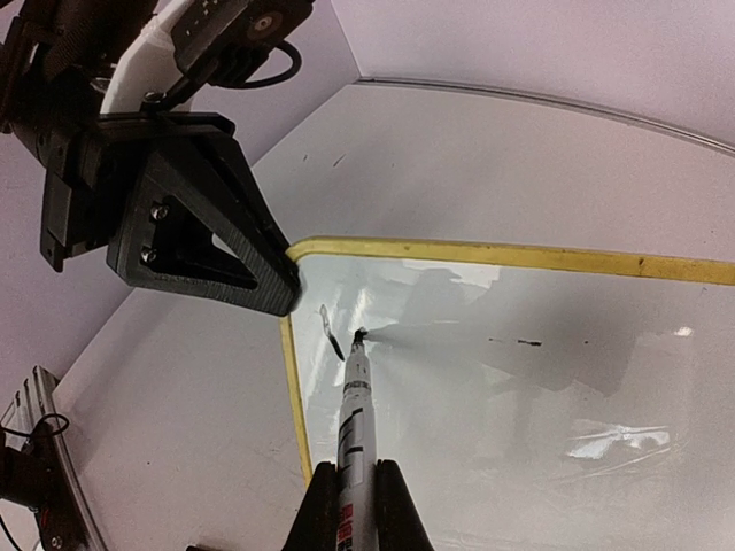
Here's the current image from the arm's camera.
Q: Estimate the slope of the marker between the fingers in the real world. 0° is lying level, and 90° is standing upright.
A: 25°.
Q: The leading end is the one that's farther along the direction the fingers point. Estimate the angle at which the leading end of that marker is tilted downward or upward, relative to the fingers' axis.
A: 1° down.
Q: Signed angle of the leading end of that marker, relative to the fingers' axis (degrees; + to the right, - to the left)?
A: 0
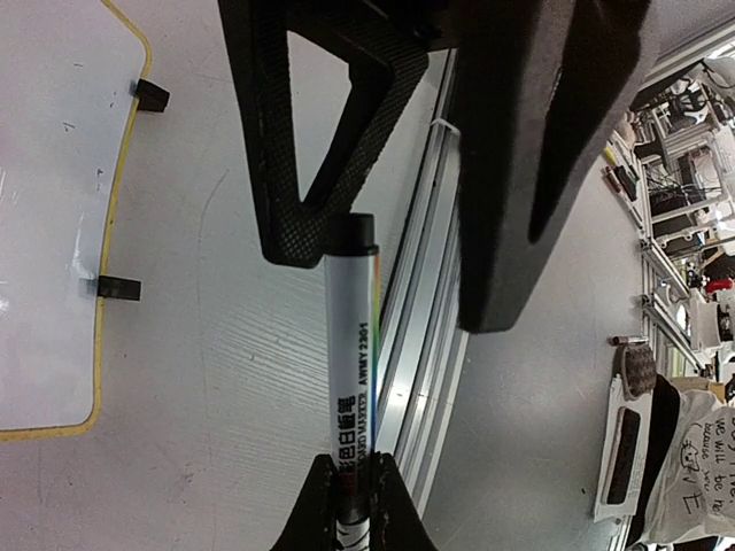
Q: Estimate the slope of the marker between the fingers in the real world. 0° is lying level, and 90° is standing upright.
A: 23°.
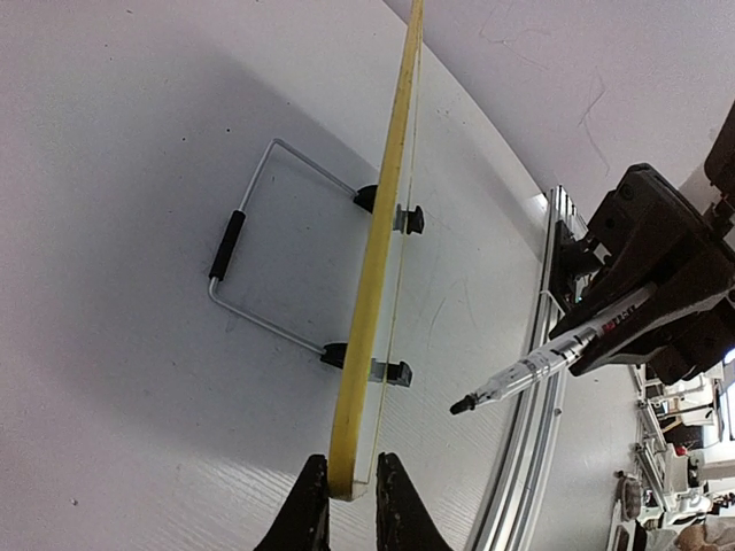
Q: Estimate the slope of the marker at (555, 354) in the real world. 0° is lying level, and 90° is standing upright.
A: 21°.
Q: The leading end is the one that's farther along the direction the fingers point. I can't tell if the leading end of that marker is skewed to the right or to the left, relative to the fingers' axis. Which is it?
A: Right.
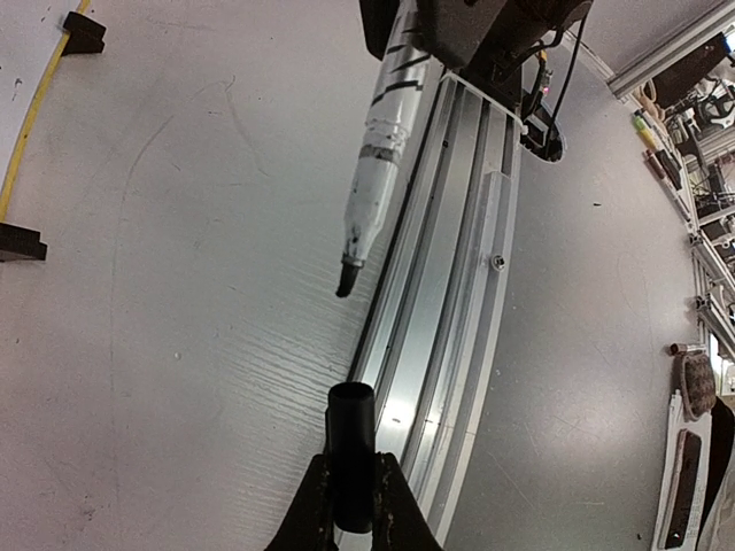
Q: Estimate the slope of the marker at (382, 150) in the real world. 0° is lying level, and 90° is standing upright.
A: 23°.
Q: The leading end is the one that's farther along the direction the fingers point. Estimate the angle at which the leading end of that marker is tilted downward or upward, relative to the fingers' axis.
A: 67° up.
